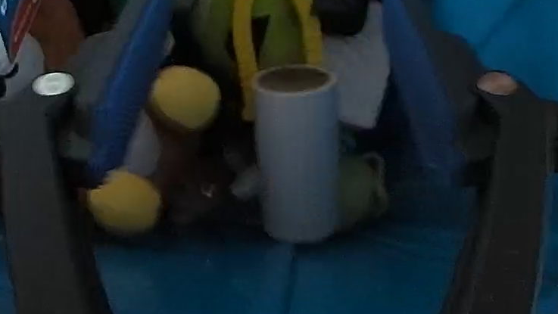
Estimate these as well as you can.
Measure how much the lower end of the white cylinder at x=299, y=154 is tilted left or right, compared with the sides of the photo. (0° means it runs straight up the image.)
right by 3 deg
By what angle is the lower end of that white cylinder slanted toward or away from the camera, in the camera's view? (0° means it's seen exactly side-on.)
away by 27 deg
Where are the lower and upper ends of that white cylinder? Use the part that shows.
x=304, y=243 and x=293, y=65
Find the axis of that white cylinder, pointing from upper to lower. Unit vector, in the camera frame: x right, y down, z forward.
(0.06, 0.90, 0.43)
